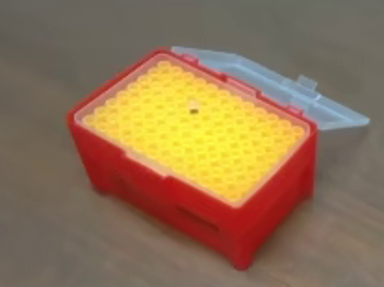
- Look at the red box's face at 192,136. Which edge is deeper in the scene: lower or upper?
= Upper
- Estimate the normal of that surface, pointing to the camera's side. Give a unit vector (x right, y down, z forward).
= [-0.08, -0.71, -0.70]
